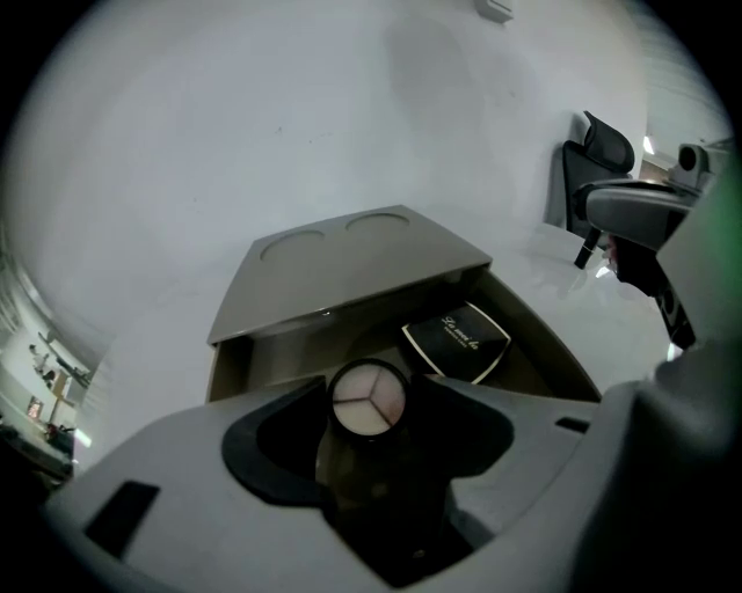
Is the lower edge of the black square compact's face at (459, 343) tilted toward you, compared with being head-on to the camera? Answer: yep
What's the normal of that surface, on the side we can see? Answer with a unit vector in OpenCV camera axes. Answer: [-0.07, -0.70, -0.72]
